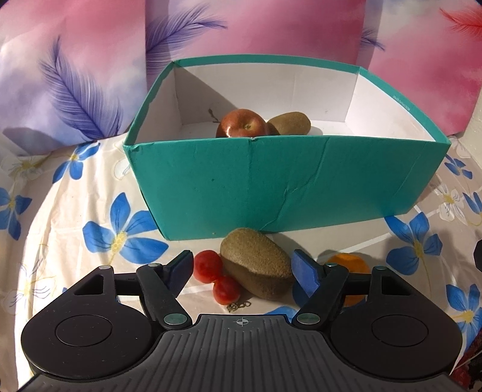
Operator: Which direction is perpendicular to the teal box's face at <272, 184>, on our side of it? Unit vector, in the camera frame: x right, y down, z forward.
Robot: (0.11, 0.76, -0.64)
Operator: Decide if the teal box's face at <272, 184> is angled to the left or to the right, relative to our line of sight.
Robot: right
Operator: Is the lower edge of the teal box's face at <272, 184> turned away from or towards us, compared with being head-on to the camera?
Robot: away
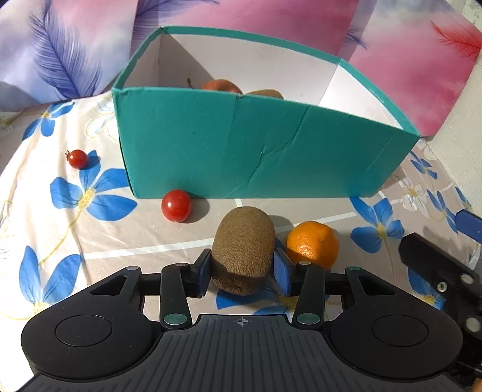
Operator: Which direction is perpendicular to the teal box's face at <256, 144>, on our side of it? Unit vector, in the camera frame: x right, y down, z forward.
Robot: (0.16, 0.81, -0.56)
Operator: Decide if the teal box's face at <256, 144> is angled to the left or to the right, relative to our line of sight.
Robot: right
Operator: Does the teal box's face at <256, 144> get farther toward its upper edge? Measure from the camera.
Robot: no
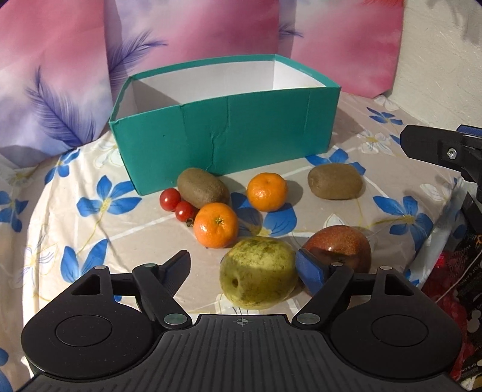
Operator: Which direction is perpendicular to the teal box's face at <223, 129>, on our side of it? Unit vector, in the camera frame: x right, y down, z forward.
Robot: (0.33, 0.69, -0.64)
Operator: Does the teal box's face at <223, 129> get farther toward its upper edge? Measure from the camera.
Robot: no
